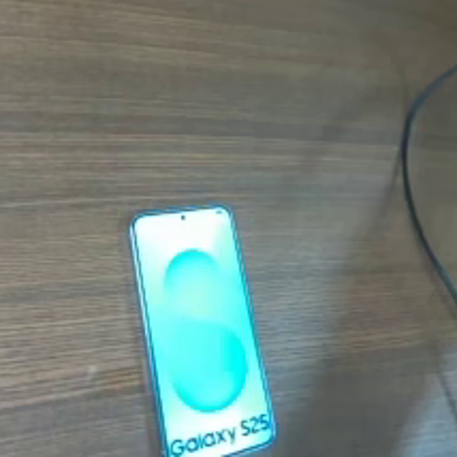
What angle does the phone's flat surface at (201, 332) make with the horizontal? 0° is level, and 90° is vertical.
2°.
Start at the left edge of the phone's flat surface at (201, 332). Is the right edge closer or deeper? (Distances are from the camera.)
Deeper.
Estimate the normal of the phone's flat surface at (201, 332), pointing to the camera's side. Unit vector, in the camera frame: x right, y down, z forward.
x=0.43, y=-0.20, z=-0.88
